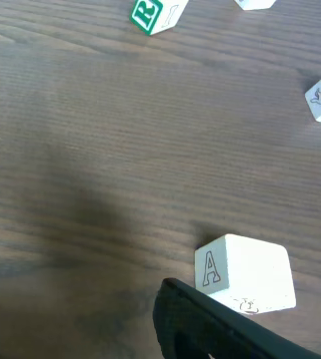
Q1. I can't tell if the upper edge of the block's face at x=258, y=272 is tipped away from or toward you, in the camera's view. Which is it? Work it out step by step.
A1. Normal (right, down, forward): [0.39, -0.47, -0.79]
Result: away from me

